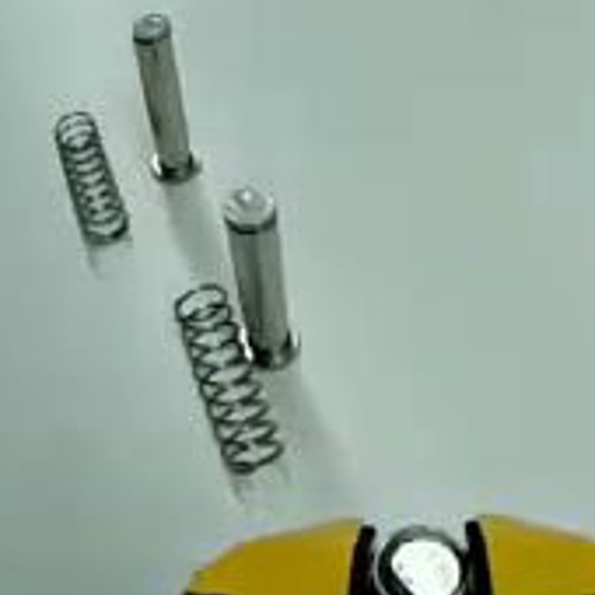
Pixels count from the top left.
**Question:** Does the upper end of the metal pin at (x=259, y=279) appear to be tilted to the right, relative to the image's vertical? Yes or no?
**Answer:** No

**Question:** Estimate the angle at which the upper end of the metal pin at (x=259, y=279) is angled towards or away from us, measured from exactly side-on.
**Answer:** 54° towards

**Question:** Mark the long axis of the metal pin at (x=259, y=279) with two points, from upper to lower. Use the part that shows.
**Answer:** (x=247, y=189) and (x=274, y=368)

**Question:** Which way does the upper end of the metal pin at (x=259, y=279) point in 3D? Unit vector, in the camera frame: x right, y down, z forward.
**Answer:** (-0.05, -0.58, -0.82)

